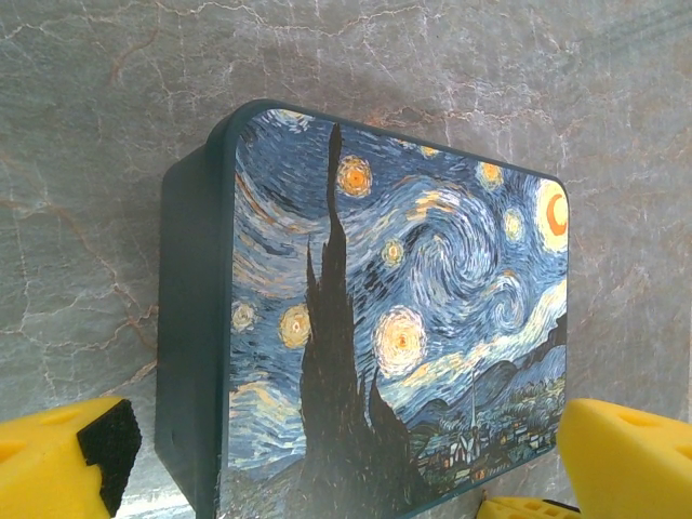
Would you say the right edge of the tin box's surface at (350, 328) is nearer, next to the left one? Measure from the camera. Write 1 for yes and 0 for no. 0
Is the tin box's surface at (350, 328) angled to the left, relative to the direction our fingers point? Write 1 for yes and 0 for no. 0
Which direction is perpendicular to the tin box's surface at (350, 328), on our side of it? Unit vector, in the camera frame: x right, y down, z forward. x=0.59, y=0.01, z=-0.80
